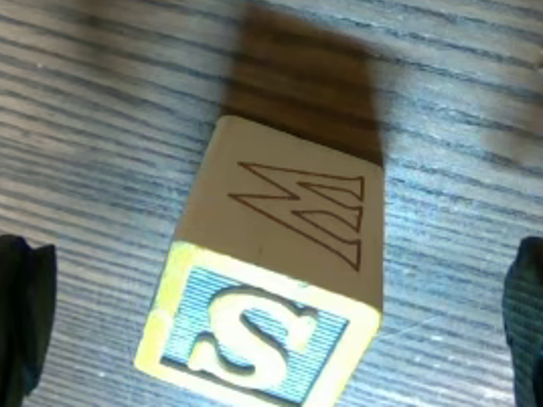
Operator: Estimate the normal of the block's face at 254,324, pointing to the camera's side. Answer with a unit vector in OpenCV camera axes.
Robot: [-0.18, 0.61, -0.77]
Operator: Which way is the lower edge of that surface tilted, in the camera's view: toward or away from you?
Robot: away
